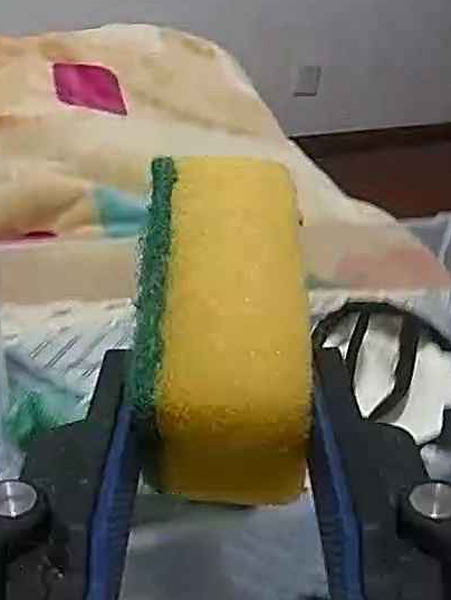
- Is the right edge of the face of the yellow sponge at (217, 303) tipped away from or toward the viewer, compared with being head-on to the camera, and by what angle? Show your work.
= Normal (right, down, forward): (0.03, -0.62, -0.78)
Result: away by 2°
